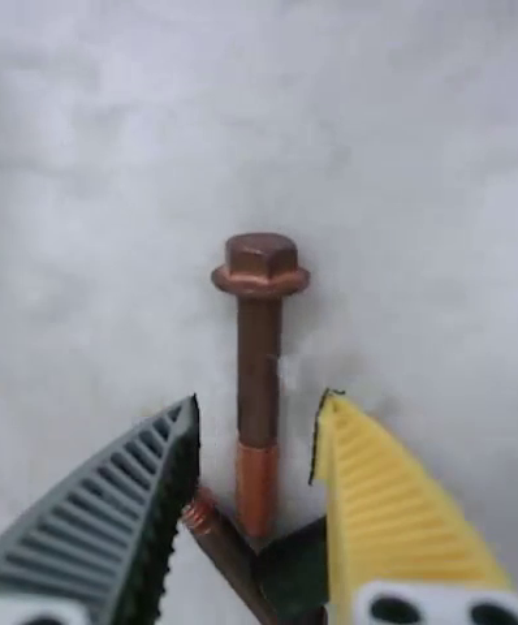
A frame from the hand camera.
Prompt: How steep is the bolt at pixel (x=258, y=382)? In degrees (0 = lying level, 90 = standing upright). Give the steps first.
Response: Ends: upper (x=261, y=233); lower (x=254, y=540)
Axis, lower to upper (right, down, forward): [0.02, -0.95, -0.32]
Up: [-0.06, 0.27, -0.96]
Result: 3 deg

